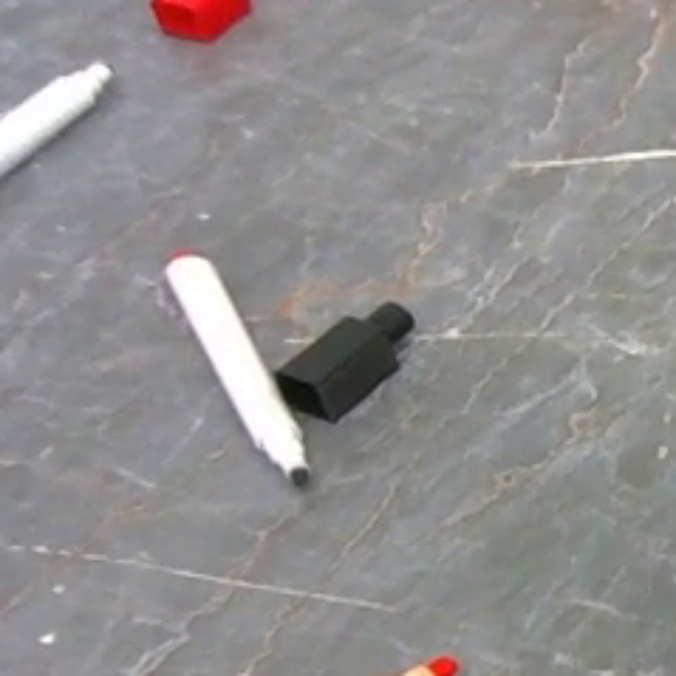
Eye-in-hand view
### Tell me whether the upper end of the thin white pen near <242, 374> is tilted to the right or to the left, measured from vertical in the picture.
left

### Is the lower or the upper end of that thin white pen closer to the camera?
lower

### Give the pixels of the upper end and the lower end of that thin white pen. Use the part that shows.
<177, 255> and <303, 486>

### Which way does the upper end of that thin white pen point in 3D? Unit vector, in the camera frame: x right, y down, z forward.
x=-0.28, y=-0.60, z=0.75

